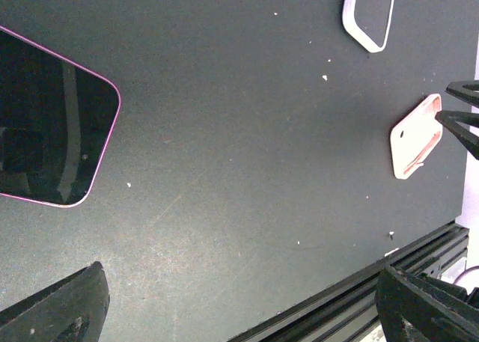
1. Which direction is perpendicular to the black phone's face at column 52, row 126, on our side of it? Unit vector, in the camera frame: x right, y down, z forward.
(0.62, 0.05, -0.78)
